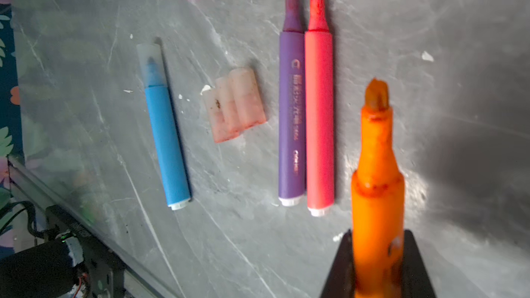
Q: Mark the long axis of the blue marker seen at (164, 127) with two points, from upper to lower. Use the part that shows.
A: (147, 43) and (180, 208)
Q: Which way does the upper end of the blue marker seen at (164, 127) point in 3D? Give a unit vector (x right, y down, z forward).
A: [-0.23, -0.97, -0.04]
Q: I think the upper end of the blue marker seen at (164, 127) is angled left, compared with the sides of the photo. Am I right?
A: yes
